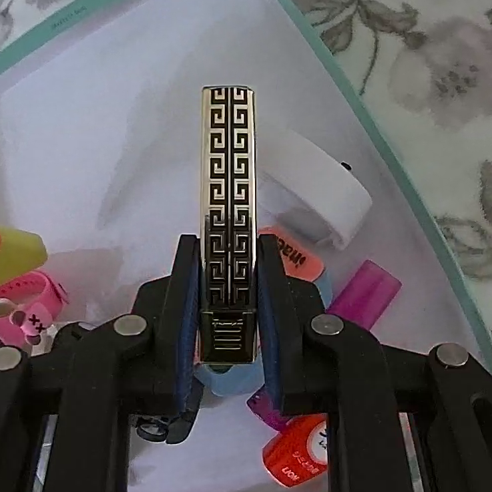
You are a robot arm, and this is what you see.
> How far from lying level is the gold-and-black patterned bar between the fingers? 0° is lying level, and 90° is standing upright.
8°
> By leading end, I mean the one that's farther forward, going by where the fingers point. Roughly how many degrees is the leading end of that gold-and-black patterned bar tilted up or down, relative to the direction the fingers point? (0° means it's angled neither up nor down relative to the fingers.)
60° up
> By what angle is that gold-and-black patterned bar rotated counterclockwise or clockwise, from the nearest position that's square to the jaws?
1° counterclockwise
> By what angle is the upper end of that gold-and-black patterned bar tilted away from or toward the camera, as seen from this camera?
3° away
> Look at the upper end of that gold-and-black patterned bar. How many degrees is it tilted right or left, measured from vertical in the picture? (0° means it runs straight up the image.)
1° left
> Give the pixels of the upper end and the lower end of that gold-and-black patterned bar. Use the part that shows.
226,86 and 230,364
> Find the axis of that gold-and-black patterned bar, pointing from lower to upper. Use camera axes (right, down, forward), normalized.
x=-0.02, y=-1.00, z=0.00
